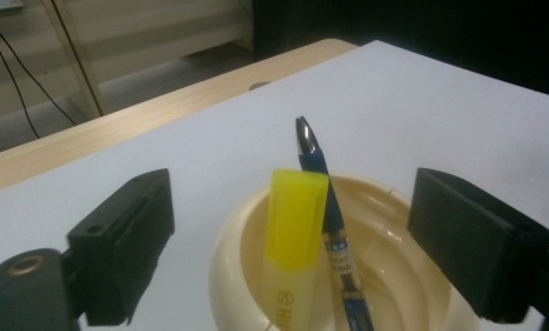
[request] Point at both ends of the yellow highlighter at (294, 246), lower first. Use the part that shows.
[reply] (285, 330) and (301, 170)
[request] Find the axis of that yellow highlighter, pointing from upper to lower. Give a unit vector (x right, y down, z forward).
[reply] [-0.08, 0.98, 0.18]
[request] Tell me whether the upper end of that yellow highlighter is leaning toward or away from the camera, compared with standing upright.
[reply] Away from the camera
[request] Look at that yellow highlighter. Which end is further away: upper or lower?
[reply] The lower end
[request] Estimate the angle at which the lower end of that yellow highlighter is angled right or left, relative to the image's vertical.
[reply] 6° left
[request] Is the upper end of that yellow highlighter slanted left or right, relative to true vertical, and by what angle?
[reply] 2° left
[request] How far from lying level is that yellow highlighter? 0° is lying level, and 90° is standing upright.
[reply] 58°
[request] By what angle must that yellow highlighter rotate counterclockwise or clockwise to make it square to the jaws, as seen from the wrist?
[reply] Turn it 4° counterclockwise
